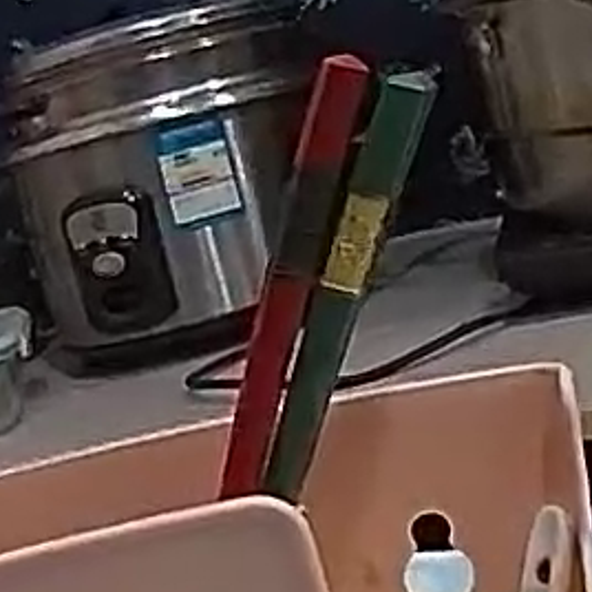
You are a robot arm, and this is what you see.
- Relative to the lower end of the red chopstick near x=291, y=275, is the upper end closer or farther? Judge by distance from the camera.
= Closer
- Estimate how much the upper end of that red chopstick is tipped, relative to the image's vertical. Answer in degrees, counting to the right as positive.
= 15
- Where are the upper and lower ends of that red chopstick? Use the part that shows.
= x=353, y=55 and x=236, y=500
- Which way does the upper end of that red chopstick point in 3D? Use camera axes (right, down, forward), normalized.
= [0.22, -0.94, -0.26]
